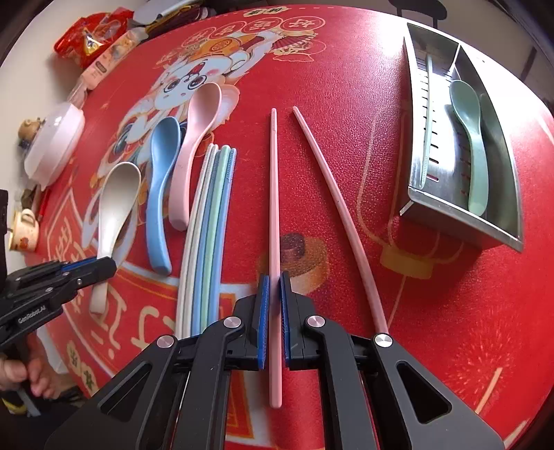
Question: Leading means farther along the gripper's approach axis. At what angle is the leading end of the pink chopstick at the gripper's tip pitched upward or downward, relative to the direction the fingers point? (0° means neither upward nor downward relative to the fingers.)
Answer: 57° upward.

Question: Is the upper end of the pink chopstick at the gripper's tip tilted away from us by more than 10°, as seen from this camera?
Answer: Yes.

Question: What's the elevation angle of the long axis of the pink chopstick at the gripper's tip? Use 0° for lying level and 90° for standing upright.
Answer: 3°.

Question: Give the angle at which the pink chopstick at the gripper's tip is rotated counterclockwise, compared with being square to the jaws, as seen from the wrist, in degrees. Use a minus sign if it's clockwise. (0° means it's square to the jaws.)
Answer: 1

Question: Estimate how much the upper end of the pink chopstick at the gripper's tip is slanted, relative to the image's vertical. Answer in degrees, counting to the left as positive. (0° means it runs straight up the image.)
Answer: 0

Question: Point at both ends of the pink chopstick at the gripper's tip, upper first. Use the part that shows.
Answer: (273, 108) and (275, 407)

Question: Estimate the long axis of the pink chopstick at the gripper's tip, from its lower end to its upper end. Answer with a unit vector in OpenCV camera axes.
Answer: x=-0.01, y=-0.94, z=0.34

